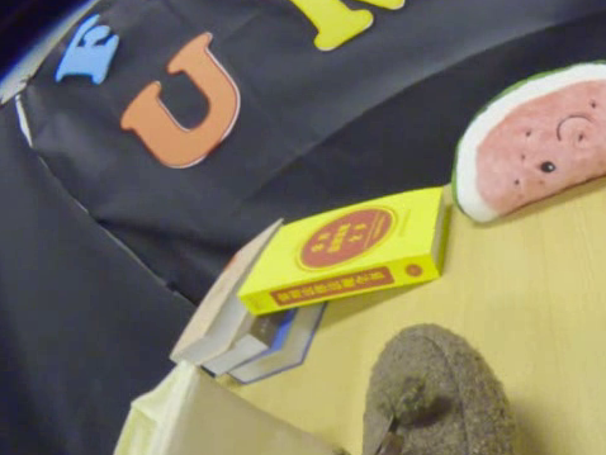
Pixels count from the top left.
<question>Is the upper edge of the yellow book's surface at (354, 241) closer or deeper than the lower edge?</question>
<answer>deeper</answer>
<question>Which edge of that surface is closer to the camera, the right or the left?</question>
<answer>the right edge</answer>
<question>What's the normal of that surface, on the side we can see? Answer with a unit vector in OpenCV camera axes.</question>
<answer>x=-0.47, y=-0.79, z=-0.39</answer>
